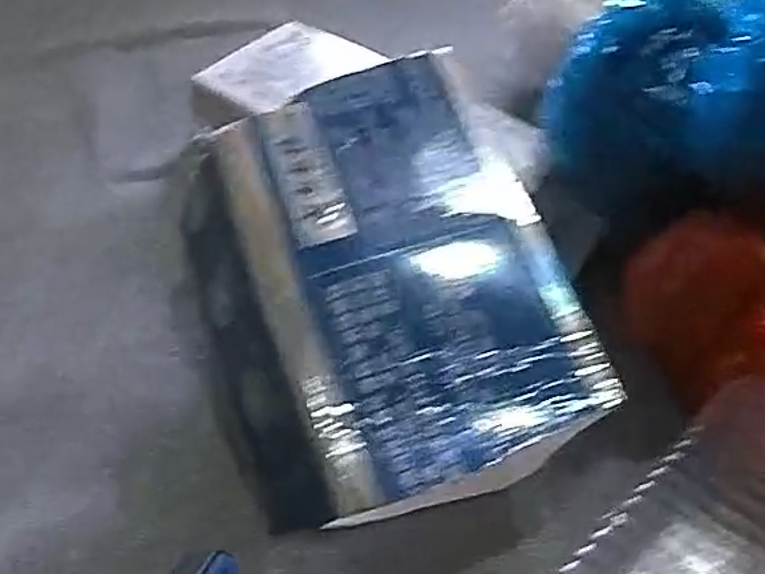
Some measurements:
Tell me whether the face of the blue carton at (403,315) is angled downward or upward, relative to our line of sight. Upward.
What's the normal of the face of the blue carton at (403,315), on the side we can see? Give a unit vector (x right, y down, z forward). x=0.03, y=-0.40, z=-0.92
